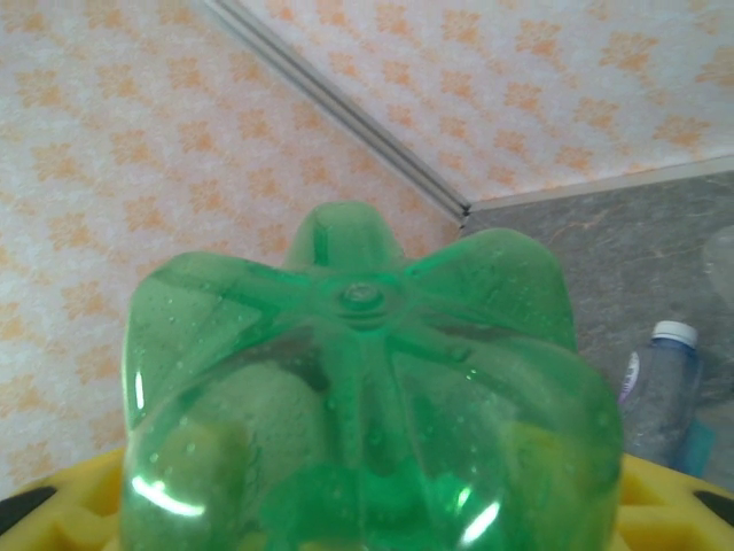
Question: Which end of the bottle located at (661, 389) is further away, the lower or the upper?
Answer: the upper end

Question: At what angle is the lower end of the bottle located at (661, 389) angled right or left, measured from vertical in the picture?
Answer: left by 12°

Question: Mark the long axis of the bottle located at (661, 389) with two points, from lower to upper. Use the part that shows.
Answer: (647, 459) and (675, 321)

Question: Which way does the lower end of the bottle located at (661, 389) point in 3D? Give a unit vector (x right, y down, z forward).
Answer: x=-0.42, y=0.85, z=-0.33

